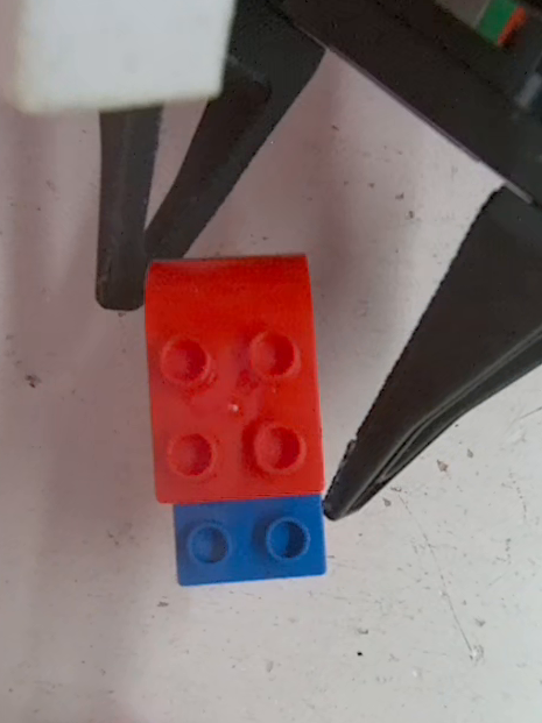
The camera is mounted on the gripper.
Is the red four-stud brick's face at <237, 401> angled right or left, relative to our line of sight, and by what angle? 4 degrees left.
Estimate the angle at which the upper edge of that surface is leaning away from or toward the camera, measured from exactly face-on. 6 degrees away from the camera.
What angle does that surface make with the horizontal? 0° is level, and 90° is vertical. 3 degrees.
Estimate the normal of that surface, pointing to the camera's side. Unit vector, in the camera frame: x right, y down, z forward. x=-0.02, y=-0.16, z=-0.99
